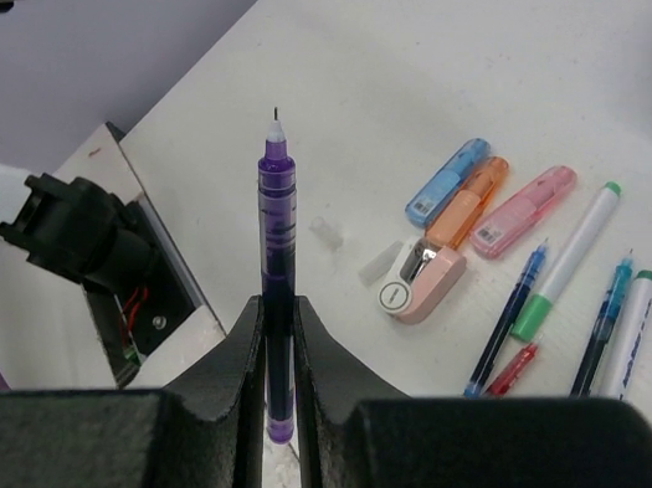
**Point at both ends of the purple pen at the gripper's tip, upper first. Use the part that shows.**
[276, 109] and [279, 442]

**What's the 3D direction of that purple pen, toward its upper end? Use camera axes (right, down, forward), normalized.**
(0.04, -0.86, -0.51)

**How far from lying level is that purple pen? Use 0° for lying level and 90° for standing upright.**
49°

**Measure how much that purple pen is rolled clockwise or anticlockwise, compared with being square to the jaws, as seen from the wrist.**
0°

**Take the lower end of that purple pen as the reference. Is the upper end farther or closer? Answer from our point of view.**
closer

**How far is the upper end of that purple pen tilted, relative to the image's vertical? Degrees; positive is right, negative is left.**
-1

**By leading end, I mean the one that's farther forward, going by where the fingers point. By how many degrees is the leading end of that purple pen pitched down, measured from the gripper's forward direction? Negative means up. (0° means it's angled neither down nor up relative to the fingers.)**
-70

